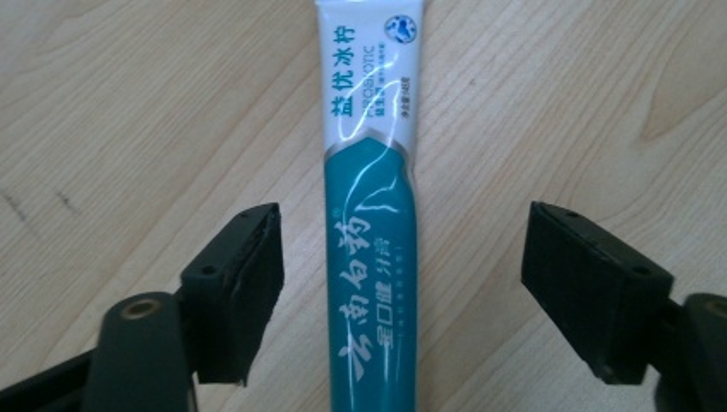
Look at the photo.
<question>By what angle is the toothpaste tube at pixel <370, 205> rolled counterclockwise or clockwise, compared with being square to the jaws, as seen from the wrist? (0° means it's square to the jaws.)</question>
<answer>0°</answer>
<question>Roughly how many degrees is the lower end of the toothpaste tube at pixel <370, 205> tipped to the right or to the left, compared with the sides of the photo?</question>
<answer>right by 1°</answer>
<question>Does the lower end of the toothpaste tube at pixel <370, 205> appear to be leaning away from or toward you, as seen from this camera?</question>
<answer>toward</answer>
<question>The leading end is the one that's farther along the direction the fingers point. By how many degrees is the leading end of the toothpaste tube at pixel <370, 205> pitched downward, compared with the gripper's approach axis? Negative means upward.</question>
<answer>-63</answer>
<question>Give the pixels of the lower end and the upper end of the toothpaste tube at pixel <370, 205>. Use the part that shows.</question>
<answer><372, 411> and <368, 0></answer>
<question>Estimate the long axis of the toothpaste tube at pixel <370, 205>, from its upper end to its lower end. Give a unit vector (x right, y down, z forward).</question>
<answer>(0.01, 0.99, -0.16)</answer>
